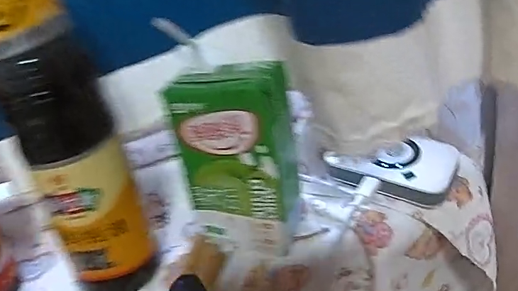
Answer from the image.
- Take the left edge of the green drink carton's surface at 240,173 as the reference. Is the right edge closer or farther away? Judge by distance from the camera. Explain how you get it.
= Normal (right, down, forward): (-0.33, 0.46, -0.82)
Result: Closer
